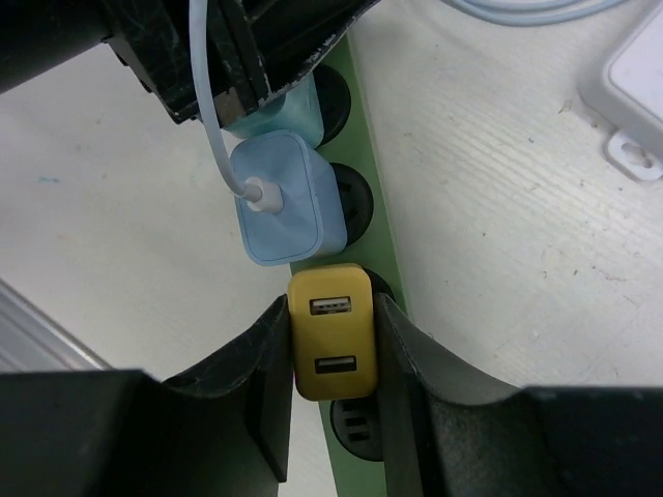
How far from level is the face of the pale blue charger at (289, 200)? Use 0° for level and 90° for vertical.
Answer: 4°
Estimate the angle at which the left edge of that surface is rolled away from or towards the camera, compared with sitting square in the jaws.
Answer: Away by 11°
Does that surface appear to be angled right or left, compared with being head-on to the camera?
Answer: Left
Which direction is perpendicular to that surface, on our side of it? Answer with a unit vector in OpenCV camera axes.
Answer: x=-0.21, y=0.06, z=-0.98
